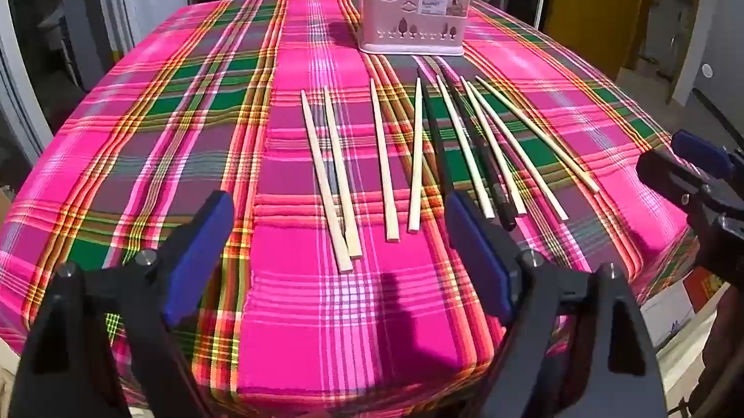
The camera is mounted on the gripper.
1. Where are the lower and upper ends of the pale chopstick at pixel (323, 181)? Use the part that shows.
(345, 272) and (302, 90)
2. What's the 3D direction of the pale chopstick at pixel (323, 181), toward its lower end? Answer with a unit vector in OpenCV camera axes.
x=0.28, y=0.76, z=-0.58
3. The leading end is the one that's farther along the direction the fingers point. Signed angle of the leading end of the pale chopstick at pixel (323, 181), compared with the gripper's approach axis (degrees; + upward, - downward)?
18
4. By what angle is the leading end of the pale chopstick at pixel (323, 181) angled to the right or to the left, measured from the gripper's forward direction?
To the left by 12 degrees.
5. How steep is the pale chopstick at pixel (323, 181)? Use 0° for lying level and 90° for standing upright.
0 degrees.
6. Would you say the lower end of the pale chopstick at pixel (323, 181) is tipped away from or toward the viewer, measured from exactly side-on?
Toward the viewer.
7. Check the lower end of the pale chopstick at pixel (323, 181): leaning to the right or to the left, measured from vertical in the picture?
To the right.
